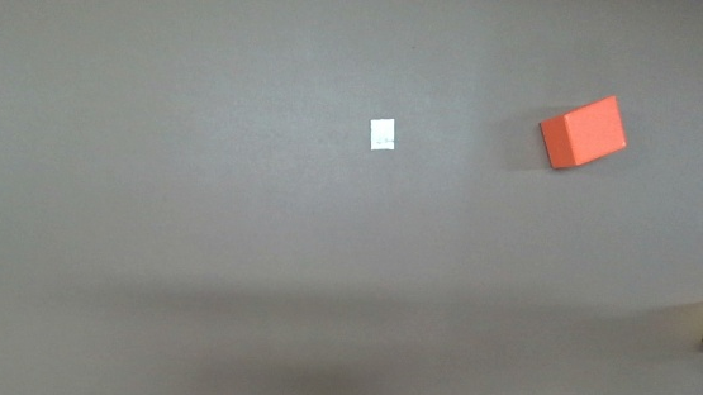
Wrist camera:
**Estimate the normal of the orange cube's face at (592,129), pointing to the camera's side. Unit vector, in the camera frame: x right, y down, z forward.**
(0.09, 0.00, -1.00)

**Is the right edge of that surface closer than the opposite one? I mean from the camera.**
no

